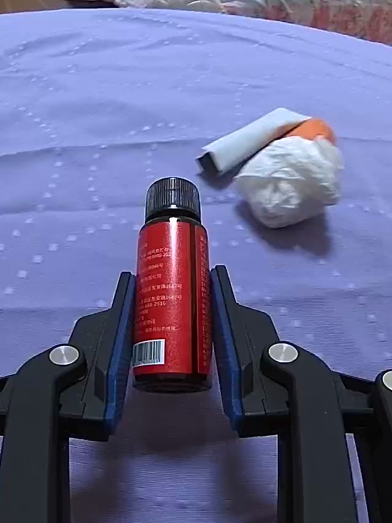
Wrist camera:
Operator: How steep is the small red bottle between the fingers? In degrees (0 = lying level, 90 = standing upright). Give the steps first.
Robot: Ends: upper (173,177); lower (173,392)
Axis, lower to upper (right, down, forward): x=-0.03, y=-0.90, z=0.44
Up: x=0.13, y=-0.53, z=-0.84
Result: 6 degrees
